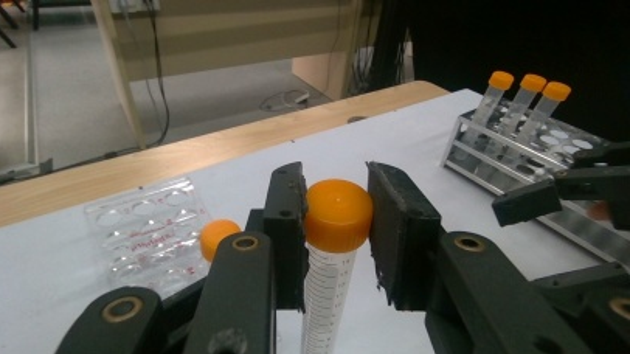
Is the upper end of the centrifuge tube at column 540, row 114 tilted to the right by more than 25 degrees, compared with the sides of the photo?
yep
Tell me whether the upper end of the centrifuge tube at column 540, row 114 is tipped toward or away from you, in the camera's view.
toward
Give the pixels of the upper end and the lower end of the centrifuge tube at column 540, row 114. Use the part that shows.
column 562, row 83 and column 519, row 142
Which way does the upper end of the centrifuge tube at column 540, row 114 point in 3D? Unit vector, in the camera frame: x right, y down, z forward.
[0.14, -0.71, -0.69]
